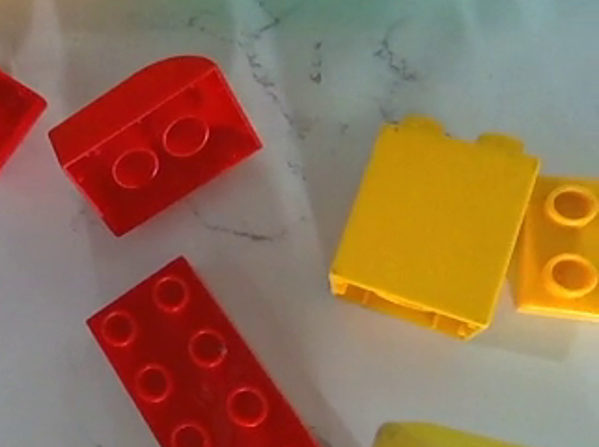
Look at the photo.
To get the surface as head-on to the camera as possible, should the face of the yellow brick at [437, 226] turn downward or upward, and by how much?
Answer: Turn it 14 degrees down
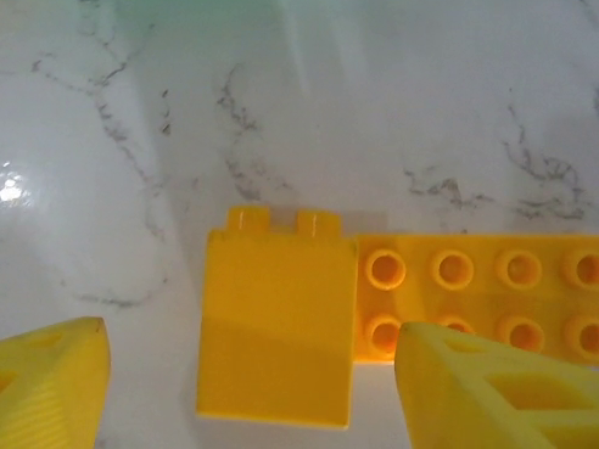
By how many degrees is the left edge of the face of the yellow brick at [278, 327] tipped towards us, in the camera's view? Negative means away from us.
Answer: 0
